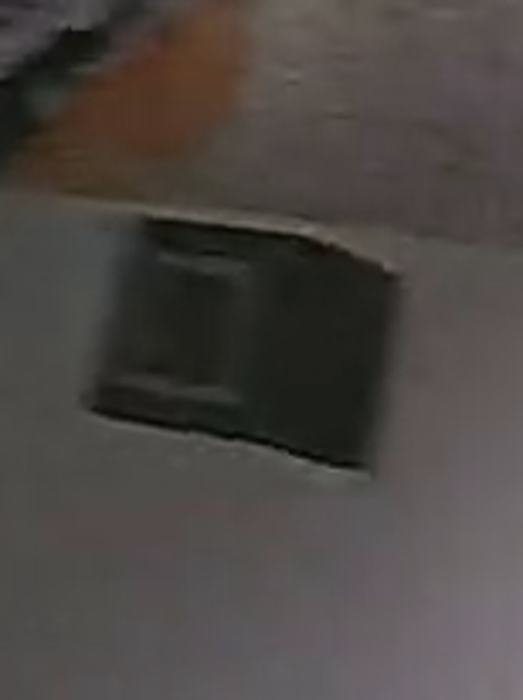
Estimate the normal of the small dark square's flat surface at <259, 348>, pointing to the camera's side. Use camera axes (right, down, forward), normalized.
x=0.16, y=-0.22, z=-0.96
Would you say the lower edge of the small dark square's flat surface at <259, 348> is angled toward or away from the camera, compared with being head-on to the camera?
Toward the camera
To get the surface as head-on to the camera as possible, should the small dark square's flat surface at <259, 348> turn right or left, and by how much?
Turn it left by 10 degrees
